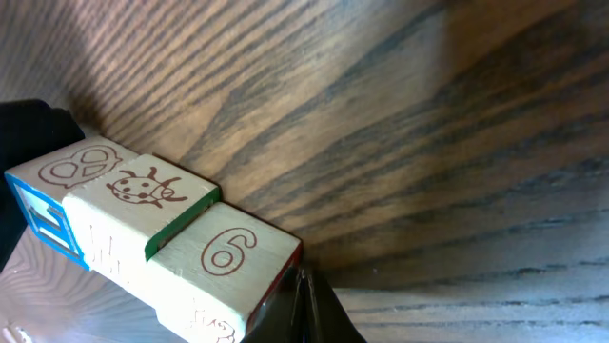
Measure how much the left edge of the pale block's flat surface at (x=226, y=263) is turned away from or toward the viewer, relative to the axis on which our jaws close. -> 7° toward the viewer
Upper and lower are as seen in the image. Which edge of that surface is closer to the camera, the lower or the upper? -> The lower edge
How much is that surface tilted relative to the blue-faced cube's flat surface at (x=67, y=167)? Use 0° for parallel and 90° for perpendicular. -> 1°
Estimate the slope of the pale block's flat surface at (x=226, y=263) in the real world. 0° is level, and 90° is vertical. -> 86°
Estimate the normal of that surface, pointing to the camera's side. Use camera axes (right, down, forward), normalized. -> (0.12, -0.76, -0.63)
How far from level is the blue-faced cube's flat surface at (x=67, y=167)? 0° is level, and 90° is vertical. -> 87°
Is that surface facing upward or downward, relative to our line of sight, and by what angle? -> 54° upward
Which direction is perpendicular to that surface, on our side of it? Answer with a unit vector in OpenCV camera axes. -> (0.13, -0.77, -0.63)
